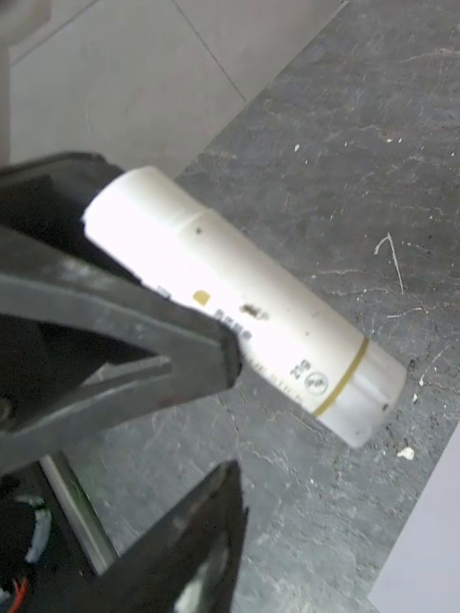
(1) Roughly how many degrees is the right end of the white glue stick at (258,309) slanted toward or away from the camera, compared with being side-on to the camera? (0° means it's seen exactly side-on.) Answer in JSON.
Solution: {"direction": "toward", "degrees": 1}
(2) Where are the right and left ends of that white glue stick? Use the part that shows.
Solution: (388,419) and (110,182)
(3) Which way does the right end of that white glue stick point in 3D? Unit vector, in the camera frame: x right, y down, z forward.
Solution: (0.75, 0.66, -0.06)
